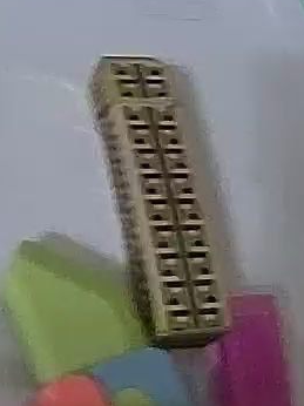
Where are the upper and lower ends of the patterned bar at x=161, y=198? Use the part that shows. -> x=123, y=52 and x=190, y=346
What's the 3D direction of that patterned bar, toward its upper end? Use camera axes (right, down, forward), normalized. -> [-0.20, -0.89, 0.40]
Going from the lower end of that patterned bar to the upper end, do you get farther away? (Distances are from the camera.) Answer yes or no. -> yes
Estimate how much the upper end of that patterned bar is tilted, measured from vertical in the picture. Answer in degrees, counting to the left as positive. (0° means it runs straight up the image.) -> 13
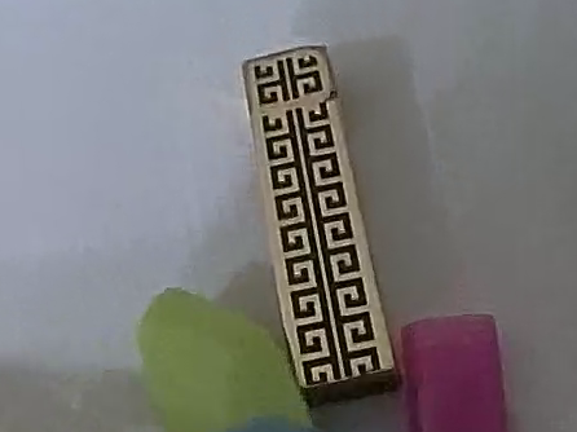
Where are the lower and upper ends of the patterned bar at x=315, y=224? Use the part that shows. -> x=346, y=398 and x=285, y=50
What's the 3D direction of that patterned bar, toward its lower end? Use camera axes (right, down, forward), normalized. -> [0.14, 0.88, -0.44]
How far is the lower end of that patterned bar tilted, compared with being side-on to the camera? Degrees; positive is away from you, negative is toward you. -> -27
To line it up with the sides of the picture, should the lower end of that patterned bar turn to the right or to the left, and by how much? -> turn it left by 10 deg
